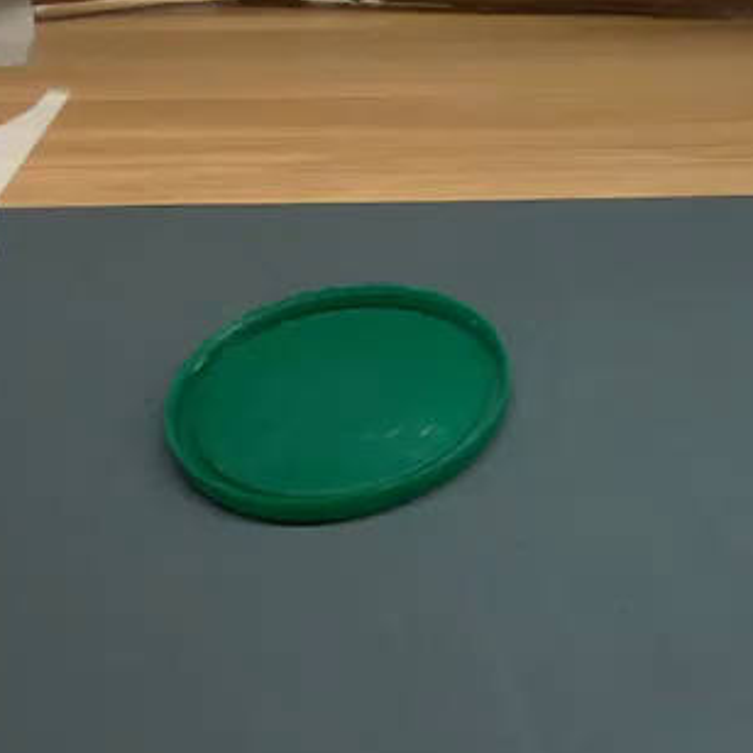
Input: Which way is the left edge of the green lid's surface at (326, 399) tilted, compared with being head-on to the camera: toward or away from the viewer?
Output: Away.
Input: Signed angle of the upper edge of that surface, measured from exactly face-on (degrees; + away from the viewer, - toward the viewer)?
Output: 52
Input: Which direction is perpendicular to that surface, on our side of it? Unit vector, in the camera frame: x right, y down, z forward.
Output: (-0.15, -0.78, -0.60)
